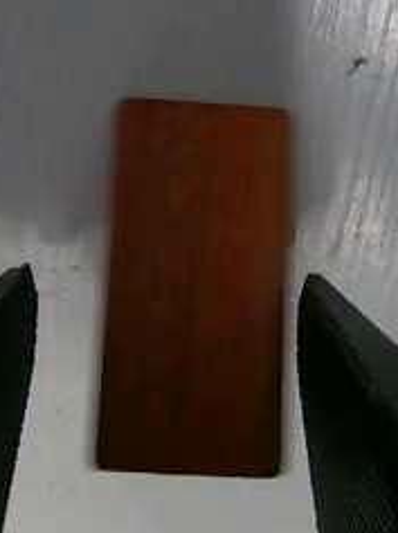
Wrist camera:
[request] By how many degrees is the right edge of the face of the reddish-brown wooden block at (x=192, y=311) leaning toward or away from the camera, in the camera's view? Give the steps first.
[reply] Normal (right, down, forward): [0.00, -0.15, -0.99]
Result: 0°
